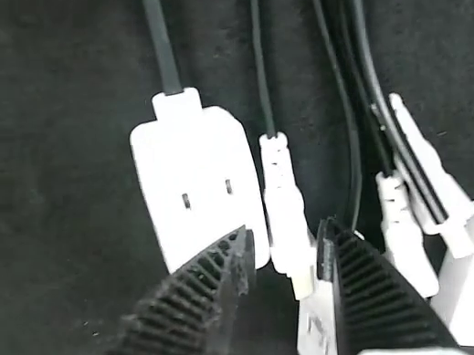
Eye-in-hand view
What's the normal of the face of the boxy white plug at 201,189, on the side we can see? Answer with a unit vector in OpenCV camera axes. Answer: x=0.02, y=0.34, z=-0.94
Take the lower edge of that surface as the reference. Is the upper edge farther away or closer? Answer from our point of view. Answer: Closer
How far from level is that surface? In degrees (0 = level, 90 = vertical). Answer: 9°
